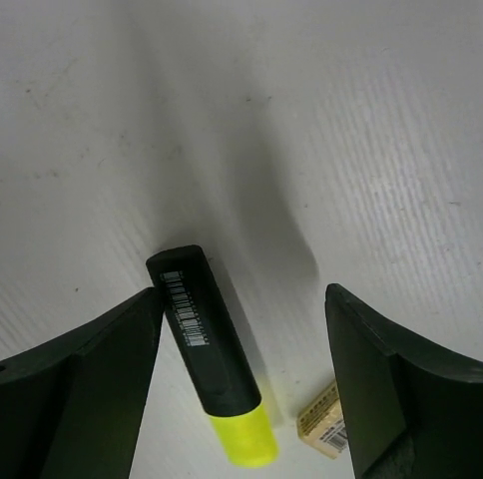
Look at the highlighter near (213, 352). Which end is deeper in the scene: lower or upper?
Lower.
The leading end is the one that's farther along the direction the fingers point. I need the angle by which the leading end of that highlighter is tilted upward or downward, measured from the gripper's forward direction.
55 degrees up.
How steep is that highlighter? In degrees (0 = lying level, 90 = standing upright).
6 degrees.
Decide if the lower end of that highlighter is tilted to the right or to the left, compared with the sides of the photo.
Right.
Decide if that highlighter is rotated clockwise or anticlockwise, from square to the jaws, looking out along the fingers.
Anticlockwise.
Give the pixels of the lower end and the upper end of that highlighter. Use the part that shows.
(259, 468) and (172, 247)
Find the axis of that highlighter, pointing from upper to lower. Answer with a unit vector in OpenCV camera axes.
(0.32, 0.92, 0.22)
